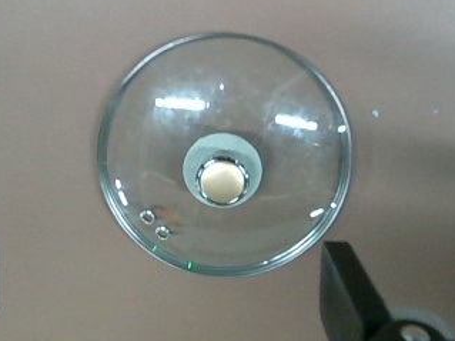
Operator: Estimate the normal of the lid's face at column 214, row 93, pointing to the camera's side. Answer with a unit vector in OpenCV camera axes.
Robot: [0.01, 0.34, -0.94]
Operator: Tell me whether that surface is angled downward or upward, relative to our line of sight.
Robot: Downward
